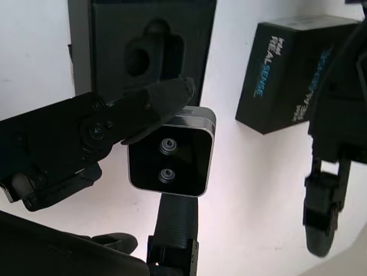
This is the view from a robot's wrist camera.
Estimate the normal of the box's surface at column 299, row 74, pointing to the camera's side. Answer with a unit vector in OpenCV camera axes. [0.52, 0.46, -0.72]
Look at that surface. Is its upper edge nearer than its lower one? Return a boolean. true
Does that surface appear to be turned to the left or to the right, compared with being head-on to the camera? right
